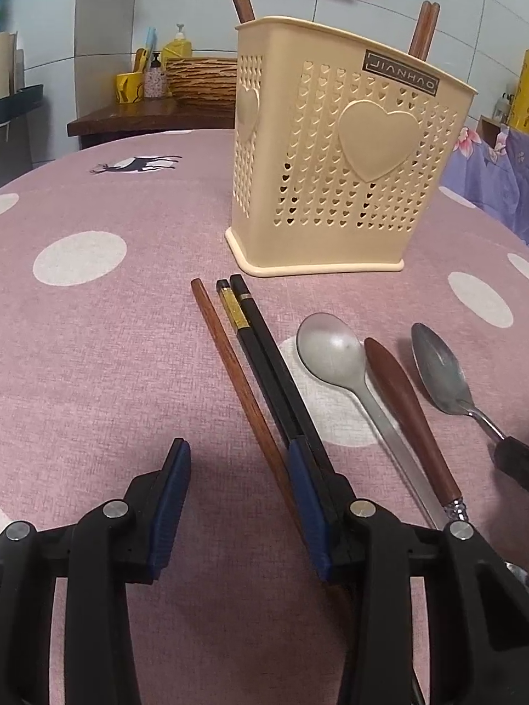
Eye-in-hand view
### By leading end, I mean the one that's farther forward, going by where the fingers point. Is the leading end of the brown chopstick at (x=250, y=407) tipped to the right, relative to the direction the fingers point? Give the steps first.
Ends: upper (x=194, y=279); lower (x=306, y=534)
Axis, lower to upper (right, down, forward): x=-0.39, y=-0.75, z=0.54
Fingers: x=-0.08, y=-0.24, z=0.97
Result: No.

